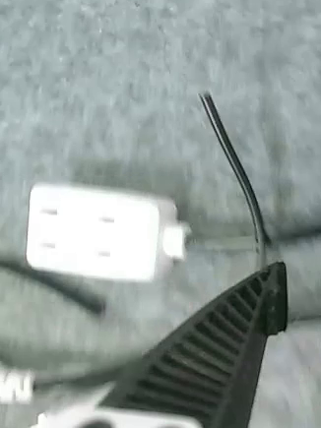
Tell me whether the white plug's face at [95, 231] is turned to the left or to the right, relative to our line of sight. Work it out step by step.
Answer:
Normal (right, down, forward): (-0.43, -0.01, -0.90)
Result: left
